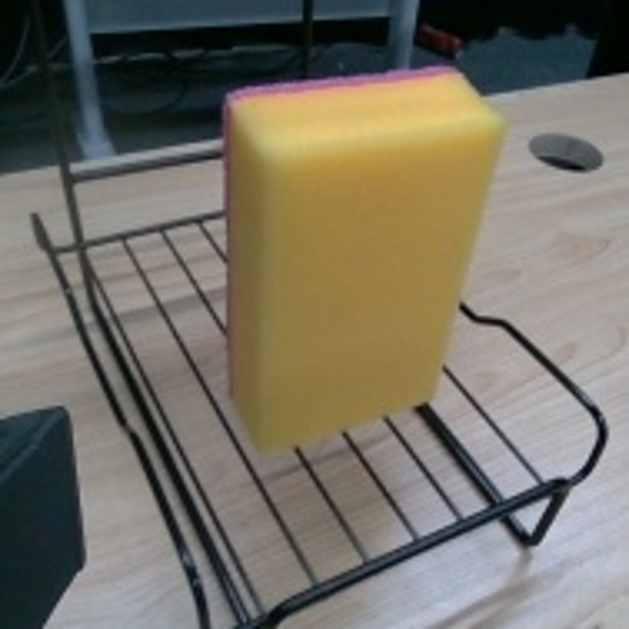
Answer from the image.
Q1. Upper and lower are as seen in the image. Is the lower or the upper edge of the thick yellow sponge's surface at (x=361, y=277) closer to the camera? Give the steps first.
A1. Normal (right, down, forward): [0.35, 0.60, -0.72]
Result: The upper edge.

